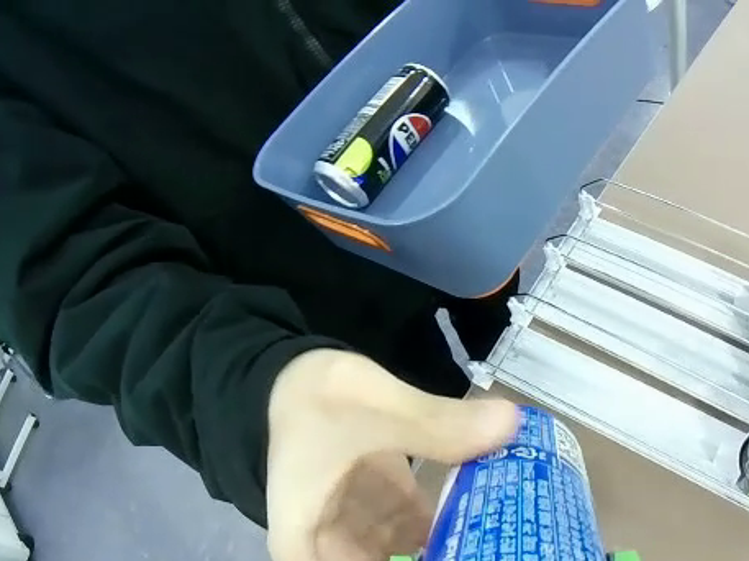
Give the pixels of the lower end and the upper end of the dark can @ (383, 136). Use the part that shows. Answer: (332, 198) and (437, 75)
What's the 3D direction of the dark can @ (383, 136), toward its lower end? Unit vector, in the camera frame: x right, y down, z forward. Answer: x=-0.58, y=0.80, z=-0.15
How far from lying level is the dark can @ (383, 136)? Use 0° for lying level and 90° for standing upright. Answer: 2 degrees
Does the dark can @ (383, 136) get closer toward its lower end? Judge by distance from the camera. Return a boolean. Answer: true
